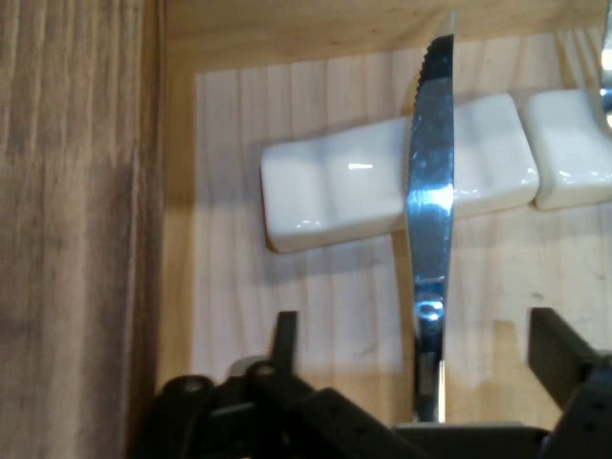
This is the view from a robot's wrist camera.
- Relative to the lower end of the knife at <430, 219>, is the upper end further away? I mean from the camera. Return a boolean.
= true
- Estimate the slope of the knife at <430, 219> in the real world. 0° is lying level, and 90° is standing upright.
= 6°
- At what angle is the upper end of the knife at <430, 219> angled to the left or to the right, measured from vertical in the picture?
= right by 1°
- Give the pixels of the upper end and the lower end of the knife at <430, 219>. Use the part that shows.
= <434, 15> and <427, 421>
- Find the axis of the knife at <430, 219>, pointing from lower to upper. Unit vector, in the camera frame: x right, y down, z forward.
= x=0.04, y=-0.99, z=0.11
